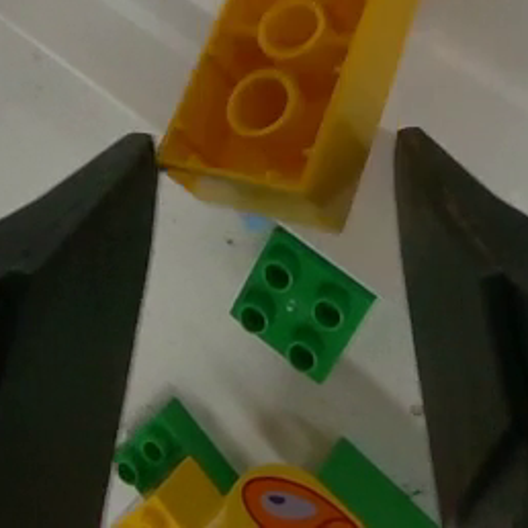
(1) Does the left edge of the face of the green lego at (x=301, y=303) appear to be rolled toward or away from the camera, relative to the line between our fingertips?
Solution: away from the camera
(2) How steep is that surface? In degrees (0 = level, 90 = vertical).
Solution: 3°
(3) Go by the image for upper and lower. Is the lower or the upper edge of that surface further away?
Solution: the lower edge
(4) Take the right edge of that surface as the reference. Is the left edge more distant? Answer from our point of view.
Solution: yes
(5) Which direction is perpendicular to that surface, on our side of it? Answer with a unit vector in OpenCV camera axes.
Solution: [-0.47, 0.39, -0.79]
